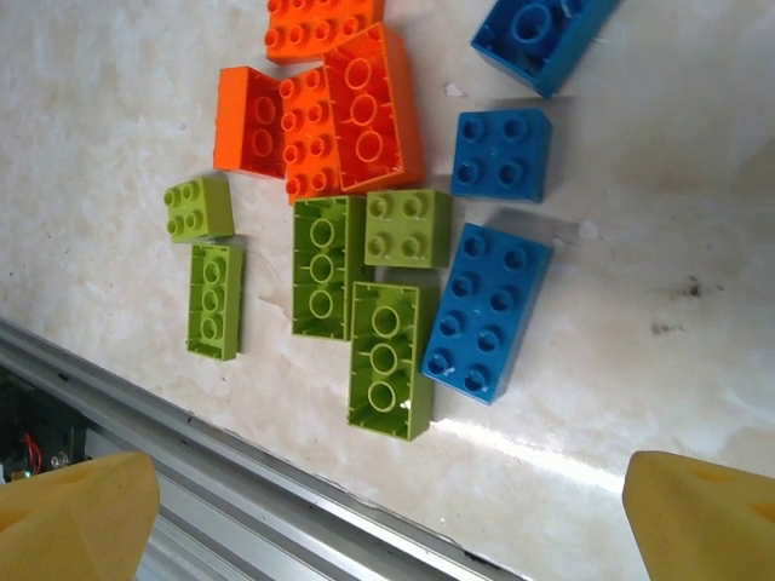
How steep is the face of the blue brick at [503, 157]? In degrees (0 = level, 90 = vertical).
2°

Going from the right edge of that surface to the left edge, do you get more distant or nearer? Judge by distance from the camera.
more distant

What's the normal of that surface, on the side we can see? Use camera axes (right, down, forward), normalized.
x=-0.49, y=0.01, z=-0.87

